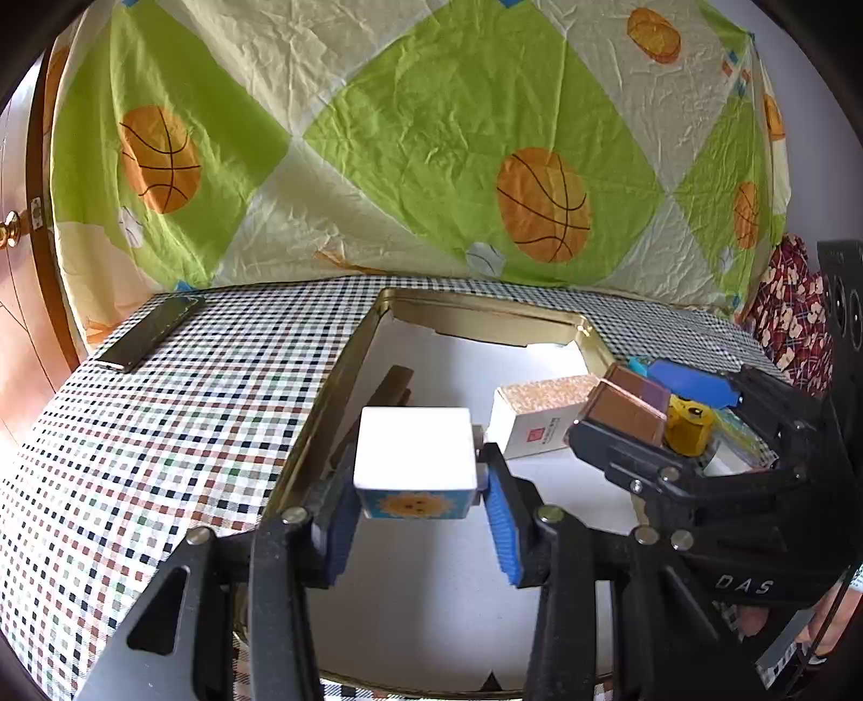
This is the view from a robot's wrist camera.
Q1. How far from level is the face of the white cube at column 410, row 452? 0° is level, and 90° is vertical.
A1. 15 deg

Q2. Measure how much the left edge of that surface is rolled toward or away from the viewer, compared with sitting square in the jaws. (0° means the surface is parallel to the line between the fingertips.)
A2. 1 deg away from the viewer

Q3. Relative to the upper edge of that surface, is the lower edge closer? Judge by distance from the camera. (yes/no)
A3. yes

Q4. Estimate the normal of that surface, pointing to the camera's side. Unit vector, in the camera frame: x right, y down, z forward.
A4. x=0.02, y=-0.69, z=-0.73

